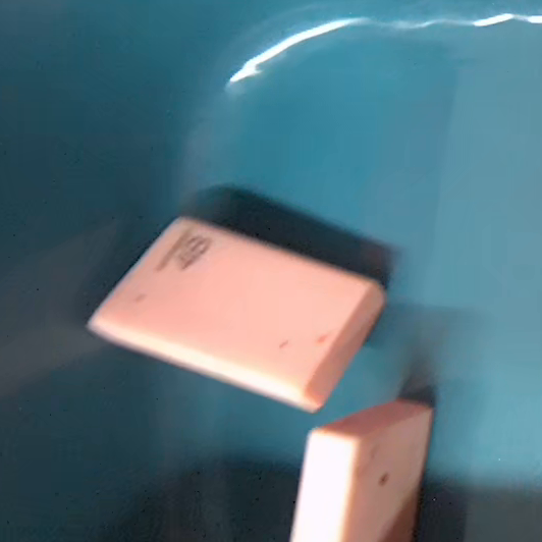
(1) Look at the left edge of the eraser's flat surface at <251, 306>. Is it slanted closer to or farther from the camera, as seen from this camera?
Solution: Farther from the camera.
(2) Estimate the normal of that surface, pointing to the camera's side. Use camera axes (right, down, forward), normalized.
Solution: x=-0.50, y=-0.31, z=-0.81
